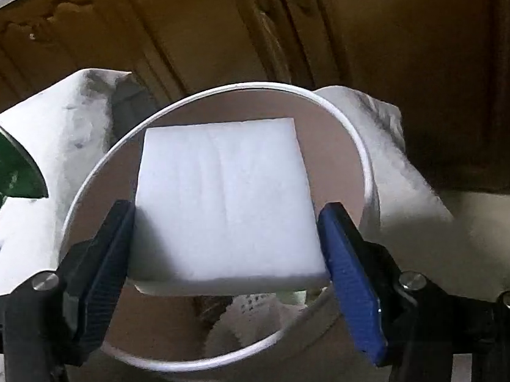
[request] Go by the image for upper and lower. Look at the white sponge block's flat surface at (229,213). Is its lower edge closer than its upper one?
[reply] yes
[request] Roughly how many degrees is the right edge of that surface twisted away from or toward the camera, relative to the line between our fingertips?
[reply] toward by 5°
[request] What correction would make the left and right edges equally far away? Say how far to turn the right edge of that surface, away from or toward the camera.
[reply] turn it away from the camera by 4°
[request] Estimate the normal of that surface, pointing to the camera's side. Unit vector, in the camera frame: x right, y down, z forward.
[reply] (-0.01, -0.47, -0.88)
